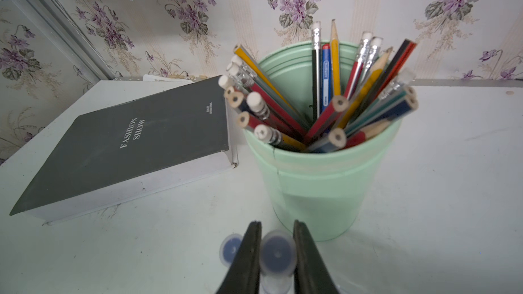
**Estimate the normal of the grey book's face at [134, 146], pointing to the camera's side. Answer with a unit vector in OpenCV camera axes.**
(-0.20, -0.57, -0.80)

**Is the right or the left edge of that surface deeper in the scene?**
left

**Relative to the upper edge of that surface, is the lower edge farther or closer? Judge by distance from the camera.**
closer

